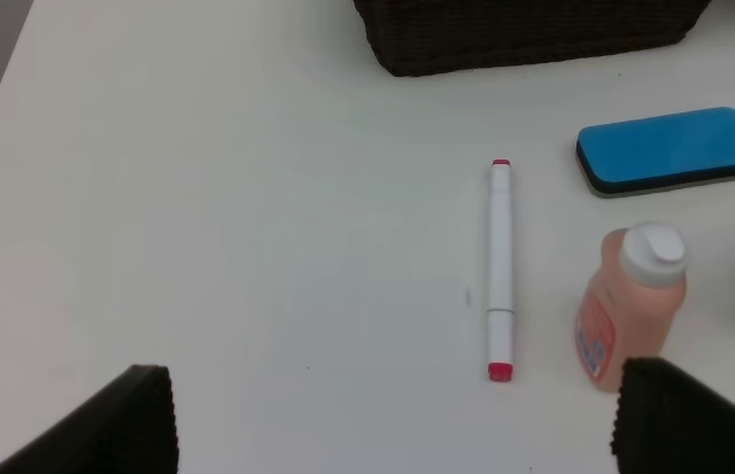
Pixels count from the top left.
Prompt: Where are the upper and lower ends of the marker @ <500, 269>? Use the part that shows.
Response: <500, 160> and <500, 381>

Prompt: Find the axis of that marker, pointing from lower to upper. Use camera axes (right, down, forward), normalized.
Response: [0.12, -0.79, 0.60]

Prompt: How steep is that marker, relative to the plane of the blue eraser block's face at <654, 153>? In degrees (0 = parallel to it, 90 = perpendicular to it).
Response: 2°

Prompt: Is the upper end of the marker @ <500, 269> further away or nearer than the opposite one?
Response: Further away

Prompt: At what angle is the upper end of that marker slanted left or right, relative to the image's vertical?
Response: 0°

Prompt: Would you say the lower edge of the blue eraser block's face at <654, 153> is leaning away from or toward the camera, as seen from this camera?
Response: Toward the camera

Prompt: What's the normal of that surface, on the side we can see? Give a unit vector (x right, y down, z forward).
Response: [-0.06, -0.58, -0.81]

